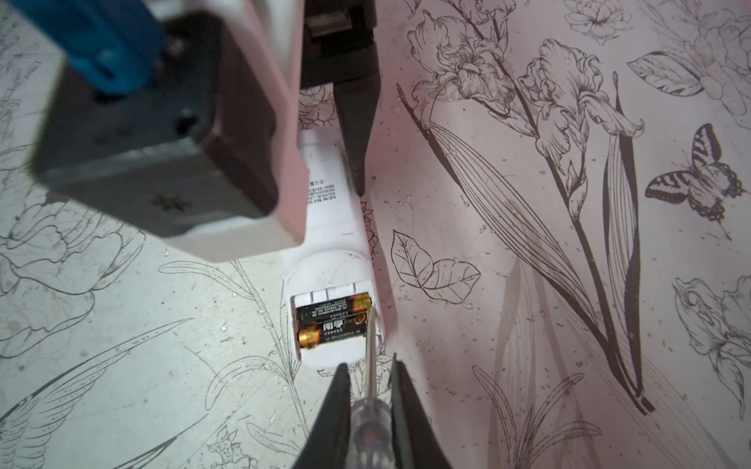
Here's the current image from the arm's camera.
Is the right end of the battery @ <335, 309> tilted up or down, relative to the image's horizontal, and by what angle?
13 degrees up
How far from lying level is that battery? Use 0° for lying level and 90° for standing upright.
1 degree
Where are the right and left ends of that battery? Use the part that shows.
<371, 300> and <297, 317>
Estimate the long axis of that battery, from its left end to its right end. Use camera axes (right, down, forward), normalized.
x=0.97, y=-0.19, z=0.14
